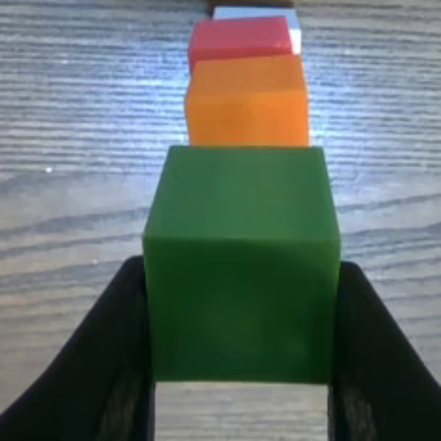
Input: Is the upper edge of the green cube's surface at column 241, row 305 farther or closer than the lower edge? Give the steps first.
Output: Normal (right, down, forward): (-0.08, 0.41, -0.91)
Result: Closer.
